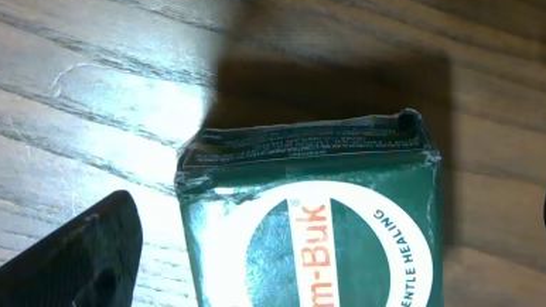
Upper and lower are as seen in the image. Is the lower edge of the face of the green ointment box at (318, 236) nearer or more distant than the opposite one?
More distant.
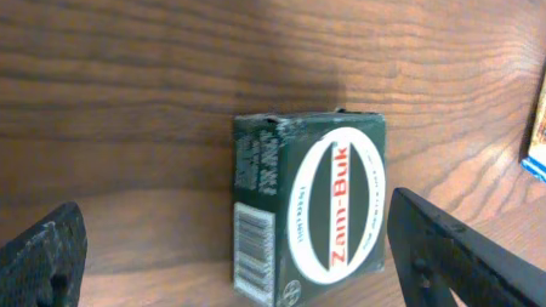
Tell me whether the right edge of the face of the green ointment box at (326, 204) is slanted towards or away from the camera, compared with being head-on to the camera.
Away.
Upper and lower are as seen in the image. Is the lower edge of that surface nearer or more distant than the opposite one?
More distant.
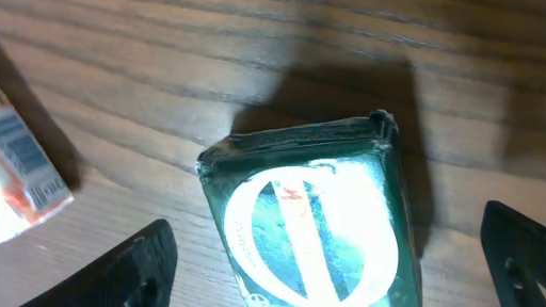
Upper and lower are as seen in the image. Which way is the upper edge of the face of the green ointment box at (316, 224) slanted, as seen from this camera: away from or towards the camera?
Towards.
